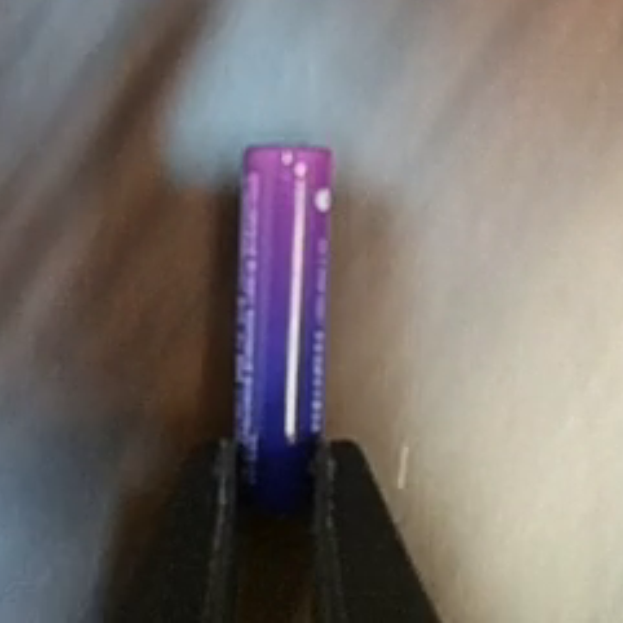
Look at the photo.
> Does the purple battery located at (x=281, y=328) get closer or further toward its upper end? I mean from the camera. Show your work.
Ends: upper (x=286, y=146); lower (x=276, y=510)
Axis, lower to upper (right, down, forward): x=0.03, y=-0.97, z=-0.22
Result: Closer
